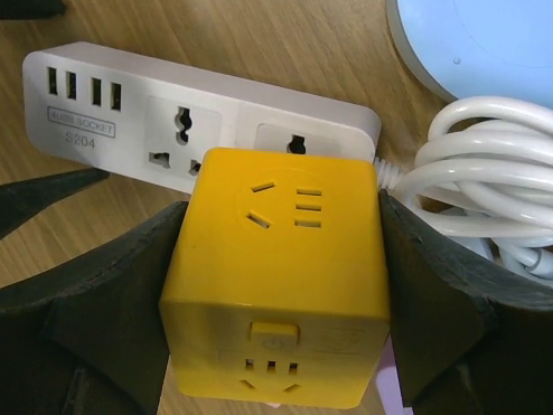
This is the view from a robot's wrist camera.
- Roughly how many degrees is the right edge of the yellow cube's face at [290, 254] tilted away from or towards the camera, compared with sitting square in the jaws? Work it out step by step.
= Normal (right, down, forward): [0.02, -0.63, -0.77]
Line between the fingertips: [1.00, -0.01, -0.06]
Result: 4 degrees away from the camera.
